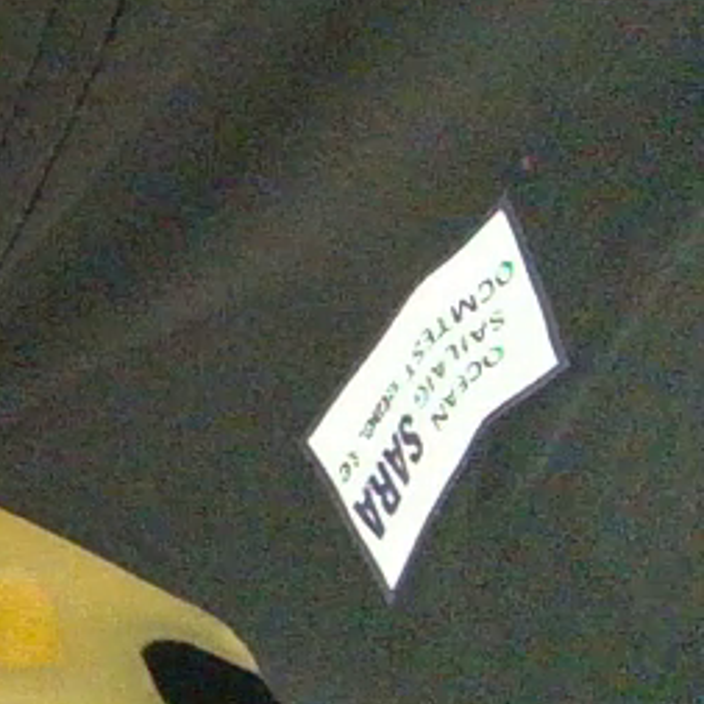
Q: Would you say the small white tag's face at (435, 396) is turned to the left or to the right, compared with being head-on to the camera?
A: To the right
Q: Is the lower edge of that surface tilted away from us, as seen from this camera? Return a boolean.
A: True
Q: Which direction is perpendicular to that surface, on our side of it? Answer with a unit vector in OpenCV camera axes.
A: [0.80, 0.32, -0.50]
